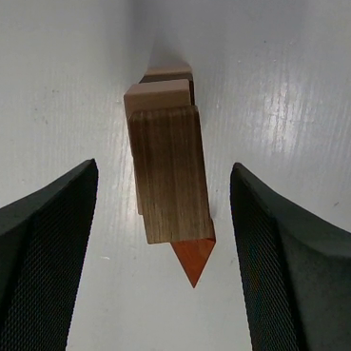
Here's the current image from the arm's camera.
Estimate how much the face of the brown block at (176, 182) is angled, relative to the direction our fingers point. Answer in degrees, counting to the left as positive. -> -2
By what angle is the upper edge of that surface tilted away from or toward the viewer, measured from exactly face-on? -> 23 deg toward.
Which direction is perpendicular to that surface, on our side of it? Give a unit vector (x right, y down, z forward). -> [0.01, 0.37, -0.93]
